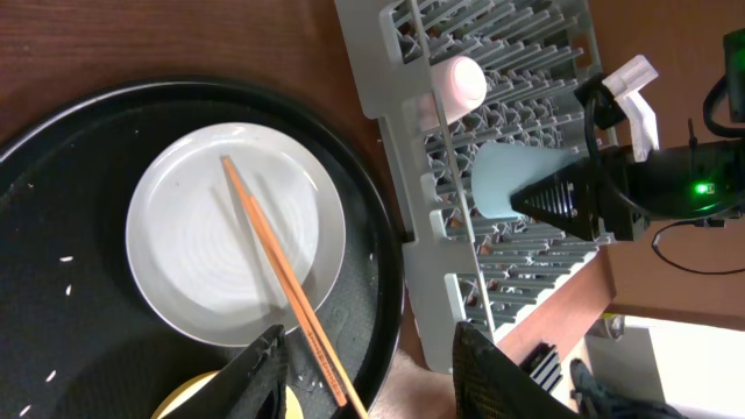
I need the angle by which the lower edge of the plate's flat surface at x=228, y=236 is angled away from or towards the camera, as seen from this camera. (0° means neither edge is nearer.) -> towards the camera by 1°
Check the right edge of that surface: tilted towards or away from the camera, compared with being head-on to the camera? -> away from the camera
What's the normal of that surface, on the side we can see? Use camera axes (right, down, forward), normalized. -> (0.63, -0.08, -0.77)
